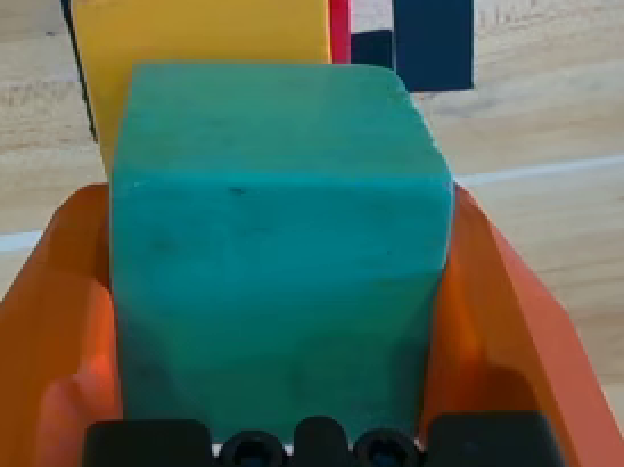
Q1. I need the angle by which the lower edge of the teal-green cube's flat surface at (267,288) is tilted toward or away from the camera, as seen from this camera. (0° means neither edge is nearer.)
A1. away from the camera by 35°

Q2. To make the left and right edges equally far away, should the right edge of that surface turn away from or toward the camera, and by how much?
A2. turn it toward the camera by 3°

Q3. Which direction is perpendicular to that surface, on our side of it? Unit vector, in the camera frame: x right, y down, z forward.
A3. [0.09, 0.53, -0.84]

